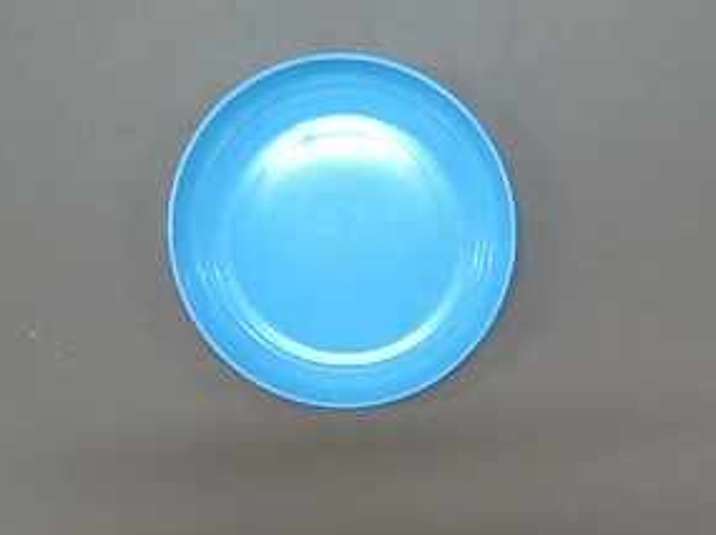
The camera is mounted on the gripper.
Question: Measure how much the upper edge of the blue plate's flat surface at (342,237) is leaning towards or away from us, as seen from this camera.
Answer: 3 deg towards us

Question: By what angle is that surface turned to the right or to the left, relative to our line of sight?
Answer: 1 deg to the left

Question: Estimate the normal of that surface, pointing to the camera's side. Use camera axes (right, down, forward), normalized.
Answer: [-0.01, 0.08, -1.00]

